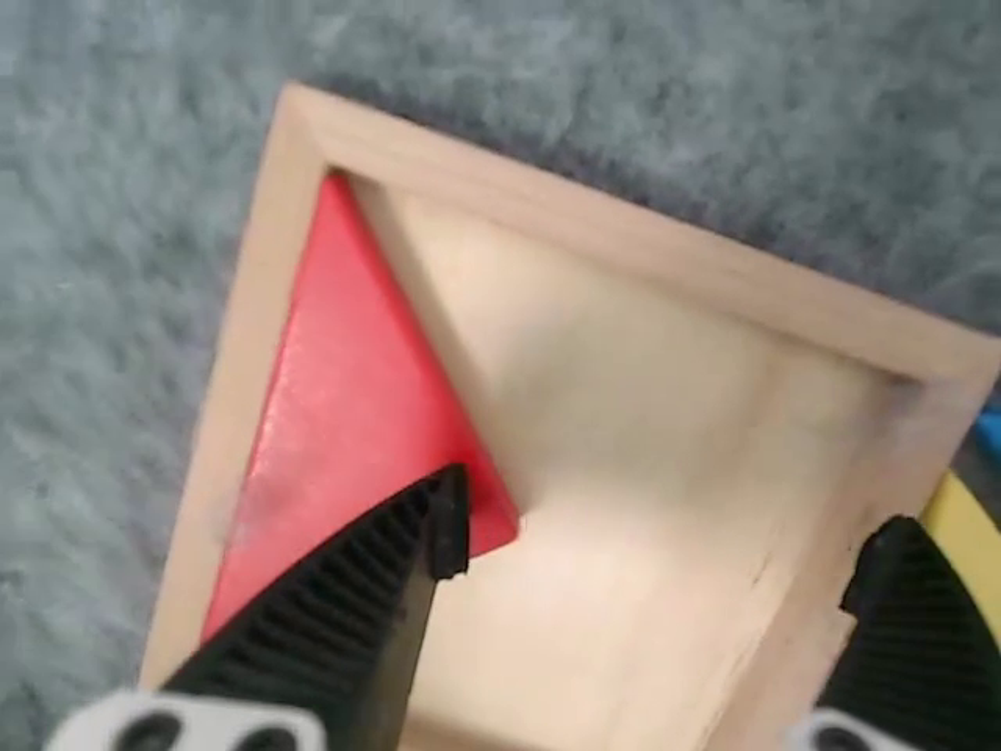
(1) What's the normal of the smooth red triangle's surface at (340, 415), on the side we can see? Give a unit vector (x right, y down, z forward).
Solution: [-0.05, 0.29, -0.95]
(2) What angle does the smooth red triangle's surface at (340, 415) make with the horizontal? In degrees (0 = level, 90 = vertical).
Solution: 2 degrees
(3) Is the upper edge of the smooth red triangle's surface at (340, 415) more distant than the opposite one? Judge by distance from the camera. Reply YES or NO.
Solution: NO
